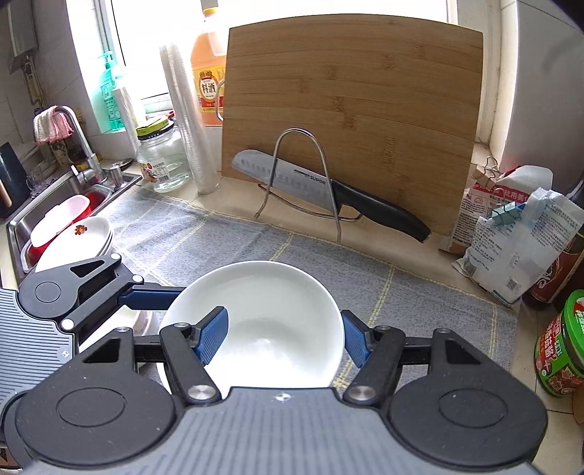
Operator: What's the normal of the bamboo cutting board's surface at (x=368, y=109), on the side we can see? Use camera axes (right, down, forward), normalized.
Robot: (-0.50, 0.34, -0.80)
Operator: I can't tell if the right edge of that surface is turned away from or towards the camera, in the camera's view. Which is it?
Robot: towards
